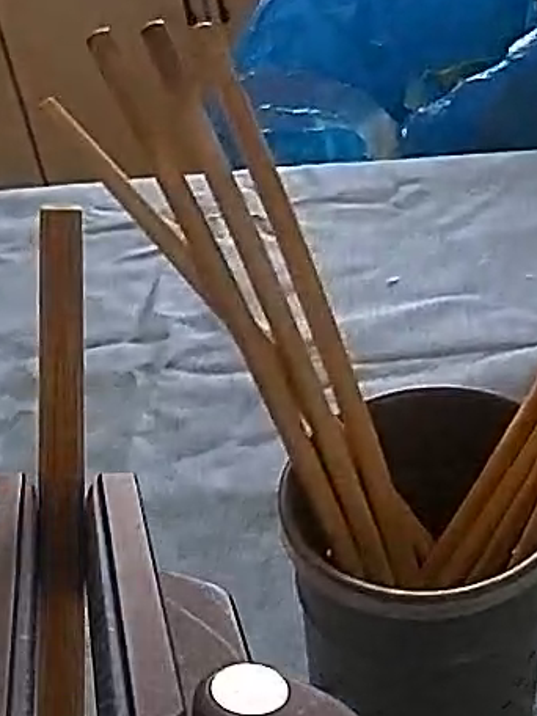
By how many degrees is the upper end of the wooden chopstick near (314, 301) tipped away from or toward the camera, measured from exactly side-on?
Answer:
toward the camera by 6 degrees
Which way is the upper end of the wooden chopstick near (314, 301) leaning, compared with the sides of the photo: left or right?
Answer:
left
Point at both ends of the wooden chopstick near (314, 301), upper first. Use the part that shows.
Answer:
(202, 25) and (411, 581)
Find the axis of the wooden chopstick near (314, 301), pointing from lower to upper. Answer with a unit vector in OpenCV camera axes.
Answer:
[-0.35, -0.93, -0.14]
